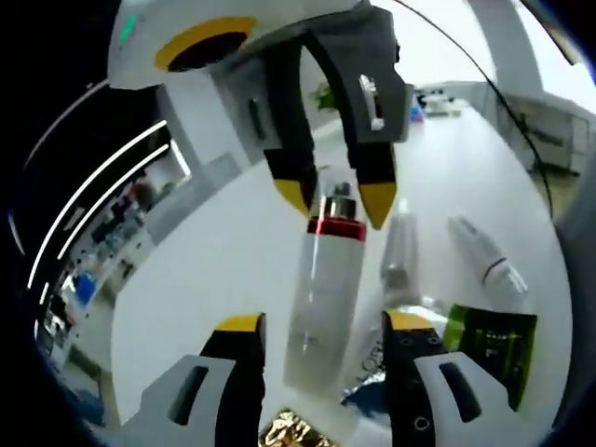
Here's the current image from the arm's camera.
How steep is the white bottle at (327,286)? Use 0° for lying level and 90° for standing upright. 37 deg
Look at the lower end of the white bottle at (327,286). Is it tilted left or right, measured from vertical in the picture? Left
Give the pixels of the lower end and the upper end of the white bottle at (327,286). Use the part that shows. (309,394) and (341,176)
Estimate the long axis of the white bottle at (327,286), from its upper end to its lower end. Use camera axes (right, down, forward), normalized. x=-0.16, y=0.97, z=-0.18
